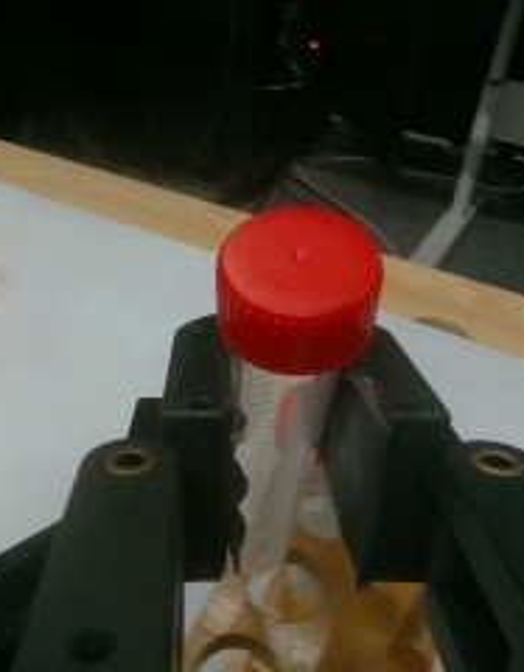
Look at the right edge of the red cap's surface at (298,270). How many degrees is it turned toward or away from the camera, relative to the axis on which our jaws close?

Toward the camera by 1 degree.

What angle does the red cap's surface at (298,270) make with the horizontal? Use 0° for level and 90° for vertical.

19 degrees.

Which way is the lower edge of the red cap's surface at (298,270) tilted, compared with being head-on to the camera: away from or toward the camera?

Toward the camera.

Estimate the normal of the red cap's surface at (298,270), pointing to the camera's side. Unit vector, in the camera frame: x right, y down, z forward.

[0.05, -0.51, -0.86]

